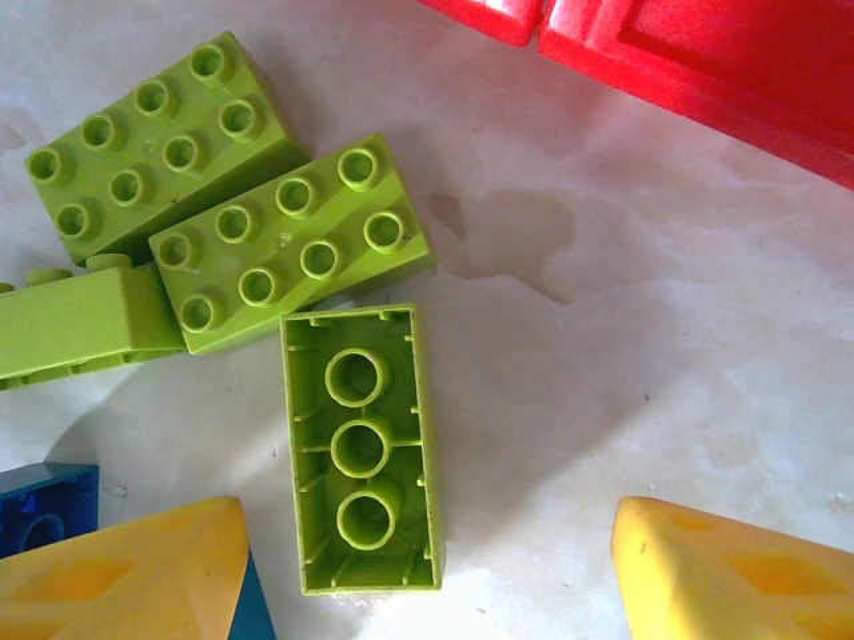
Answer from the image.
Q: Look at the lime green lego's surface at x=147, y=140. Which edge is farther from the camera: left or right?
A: Left.
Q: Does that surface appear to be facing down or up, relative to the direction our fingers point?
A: Up.
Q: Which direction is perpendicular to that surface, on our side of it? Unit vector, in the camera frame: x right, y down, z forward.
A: x=-0.11, y=-0.04, z=-0.99
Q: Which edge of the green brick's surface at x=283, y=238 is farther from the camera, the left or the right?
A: Left.
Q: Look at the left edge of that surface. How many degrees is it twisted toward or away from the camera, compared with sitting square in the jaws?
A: Away by 6 deg.
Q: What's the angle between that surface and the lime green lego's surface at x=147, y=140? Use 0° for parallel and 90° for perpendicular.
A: 1 deg.
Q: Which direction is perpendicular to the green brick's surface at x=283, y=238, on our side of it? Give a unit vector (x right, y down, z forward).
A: x=-0.10, y=-0.05, z=-0.99
